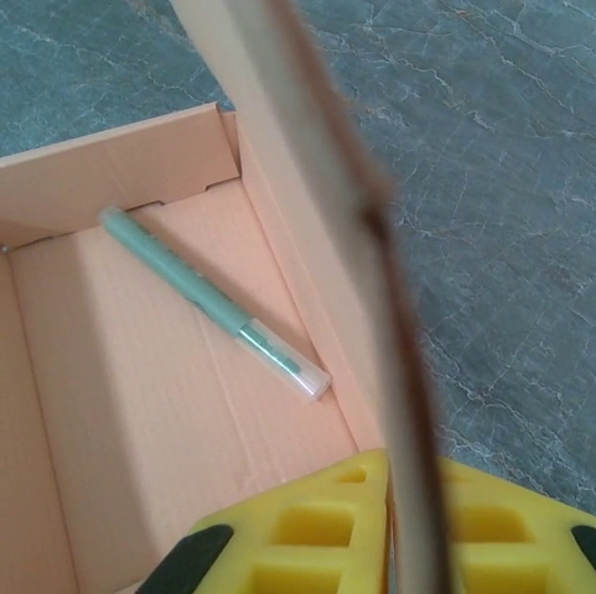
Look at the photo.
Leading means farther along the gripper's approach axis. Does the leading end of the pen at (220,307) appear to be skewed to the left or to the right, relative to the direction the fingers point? left
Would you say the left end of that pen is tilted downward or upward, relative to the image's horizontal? up
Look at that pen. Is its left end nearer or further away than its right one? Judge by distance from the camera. further away
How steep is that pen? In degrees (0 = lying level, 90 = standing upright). 4°
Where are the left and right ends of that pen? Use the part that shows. (101,212) and (325,390)
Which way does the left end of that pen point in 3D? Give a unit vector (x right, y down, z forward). x=-0.75, y=-0.58, z=0.31
